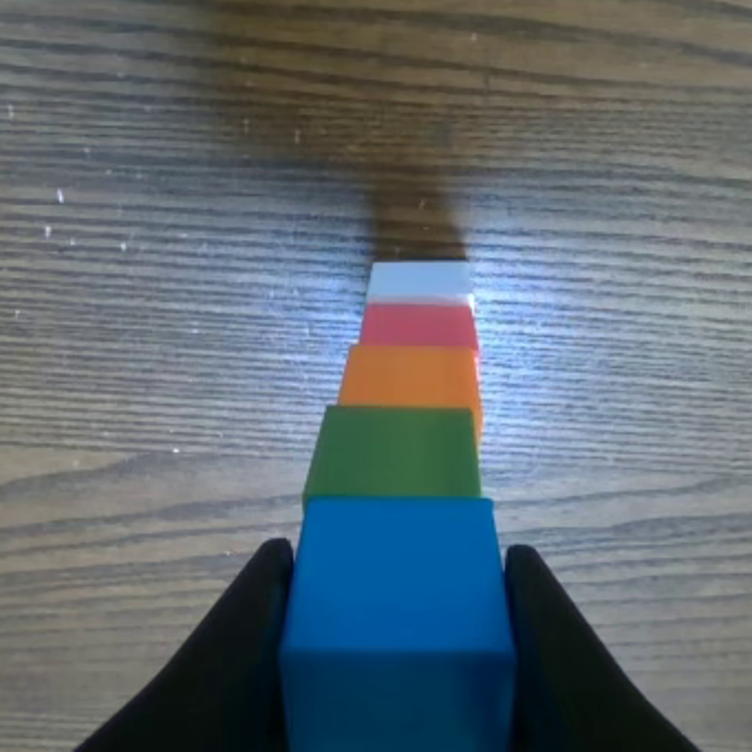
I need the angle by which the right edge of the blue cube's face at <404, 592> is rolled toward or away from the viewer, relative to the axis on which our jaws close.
0 deg
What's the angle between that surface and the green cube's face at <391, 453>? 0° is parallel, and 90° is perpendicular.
3 deg
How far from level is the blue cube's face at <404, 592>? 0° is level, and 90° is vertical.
84 deg
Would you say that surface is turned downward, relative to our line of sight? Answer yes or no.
no
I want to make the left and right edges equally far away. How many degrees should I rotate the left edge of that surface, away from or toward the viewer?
turn it away from the viewer by 2 deg
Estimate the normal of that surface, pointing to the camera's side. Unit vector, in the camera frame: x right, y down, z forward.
x=0.00, y=-0.85, z=-0.53
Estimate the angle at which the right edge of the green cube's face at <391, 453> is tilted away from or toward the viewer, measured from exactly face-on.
toward by 2 deg
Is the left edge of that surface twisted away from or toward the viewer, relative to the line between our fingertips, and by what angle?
away by 2 deg
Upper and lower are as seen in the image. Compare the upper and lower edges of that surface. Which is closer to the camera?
lower
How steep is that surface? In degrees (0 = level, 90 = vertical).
82 deg
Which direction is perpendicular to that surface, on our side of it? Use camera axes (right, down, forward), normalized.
x=-0.04, y=-0.83, z=-0.56
